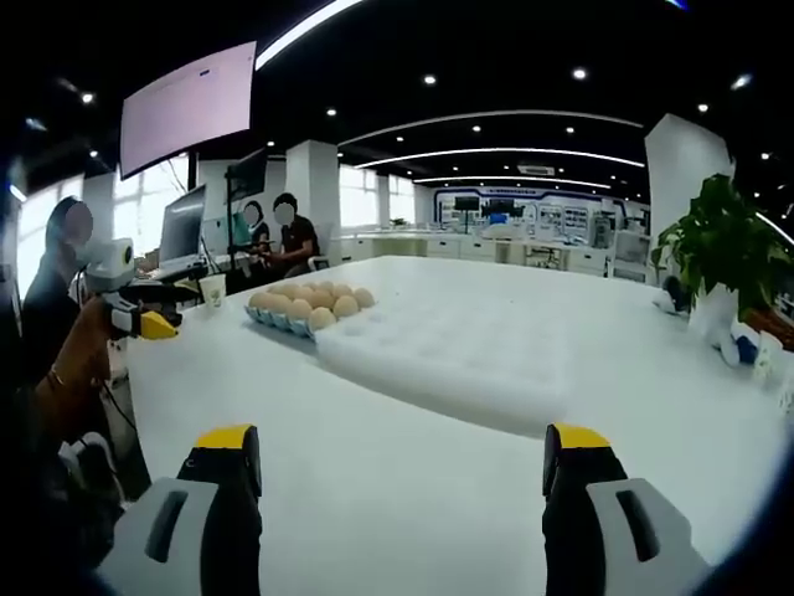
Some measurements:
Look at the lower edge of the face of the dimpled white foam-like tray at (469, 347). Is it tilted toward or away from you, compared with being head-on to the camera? toward me
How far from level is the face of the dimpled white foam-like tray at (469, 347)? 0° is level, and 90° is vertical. 1°
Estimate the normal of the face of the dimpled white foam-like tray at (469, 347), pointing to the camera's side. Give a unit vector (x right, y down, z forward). [-0.02, -0.97, -0.26]
